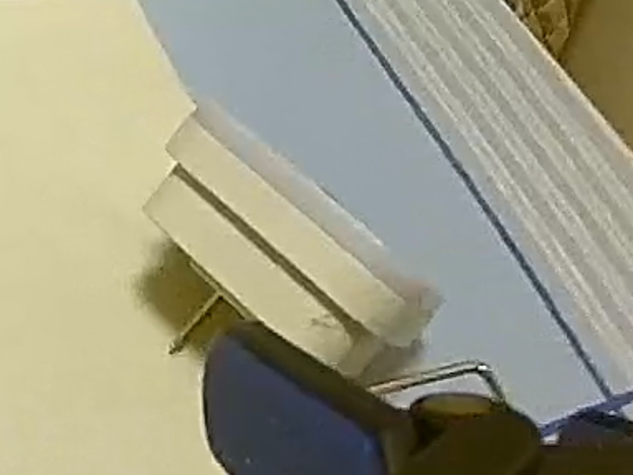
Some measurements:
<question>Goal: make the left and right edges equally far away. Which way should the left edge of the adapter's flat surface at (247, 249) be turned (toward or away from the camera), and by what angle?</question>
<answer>turn it 28° toward the camera</answer>
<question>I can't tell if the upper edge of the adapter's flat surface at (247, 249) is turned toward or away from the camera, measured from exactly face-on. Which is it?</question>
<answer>toward the camera</answer>
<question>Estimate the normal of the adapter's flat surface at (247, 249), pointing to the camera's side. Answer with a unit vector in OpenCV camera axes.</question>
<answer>x=-0.42, y=0.14, z=-0.90</answer>
